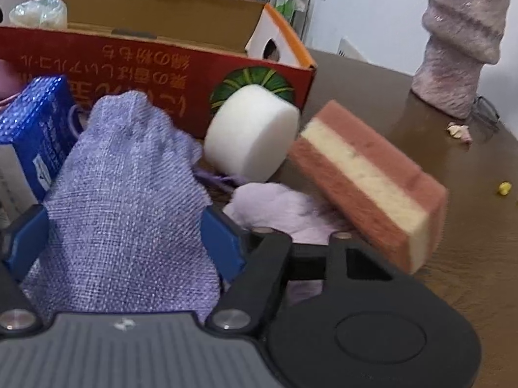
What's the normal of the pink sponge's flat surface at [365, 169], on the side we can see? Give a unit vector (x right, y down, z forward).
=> x=-0.44, y=-0.34, z=-0.83
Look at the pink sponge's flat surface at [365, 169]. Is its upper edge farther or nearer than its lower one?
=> Farther
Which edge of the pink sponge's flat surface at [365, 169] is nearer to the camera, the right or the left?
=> Right
